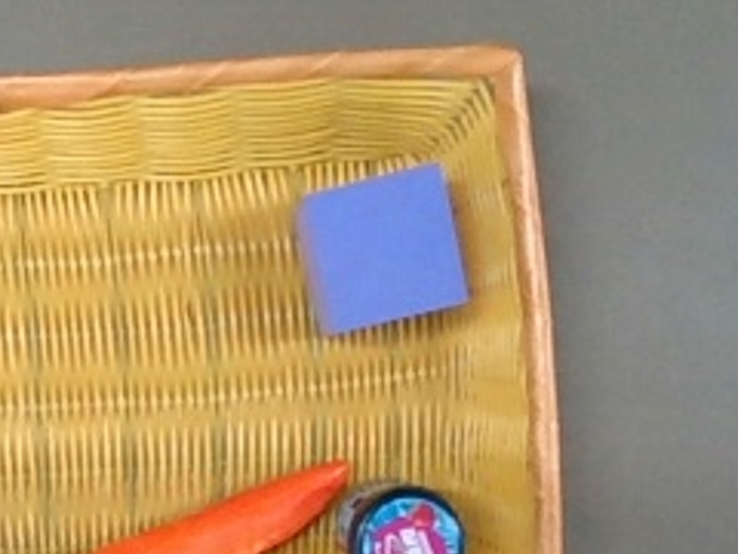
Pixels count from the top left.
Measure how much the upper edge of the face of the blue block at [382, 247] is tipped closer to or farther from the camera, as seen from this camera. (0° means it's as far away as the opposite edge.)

6° farther from the camera

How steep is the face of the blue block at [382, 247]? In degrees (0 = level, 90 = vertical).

2°

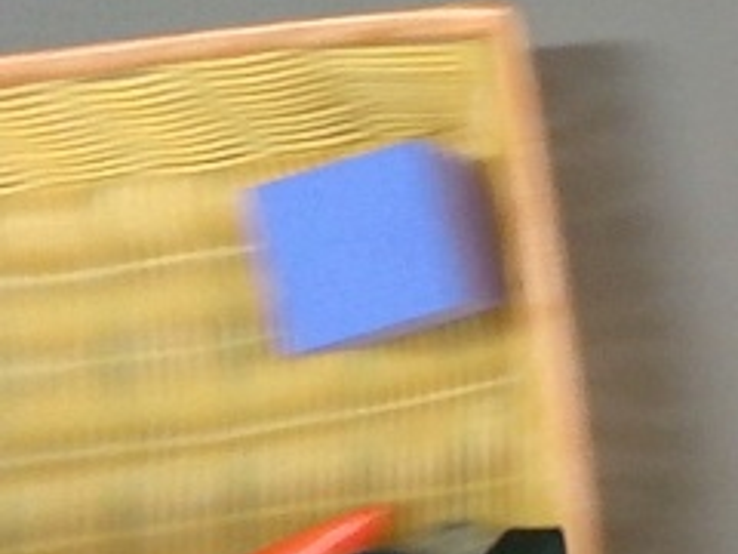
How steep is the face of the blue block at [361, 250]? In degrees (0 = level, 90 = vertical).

2°

